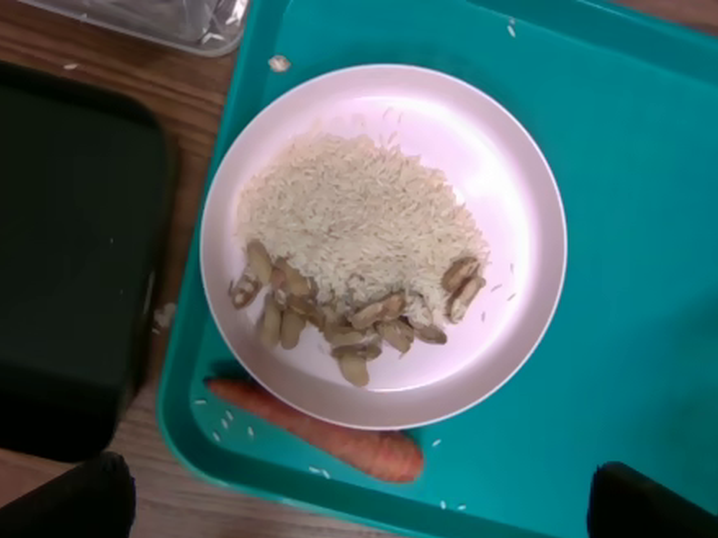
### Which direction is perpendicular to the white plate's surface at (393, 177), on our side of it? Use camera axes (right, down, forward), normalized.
(0.04, 0.16, -0.99)

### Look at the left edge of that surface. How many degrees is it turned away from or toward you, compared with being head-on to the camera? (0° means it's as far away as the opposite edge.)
6° toward

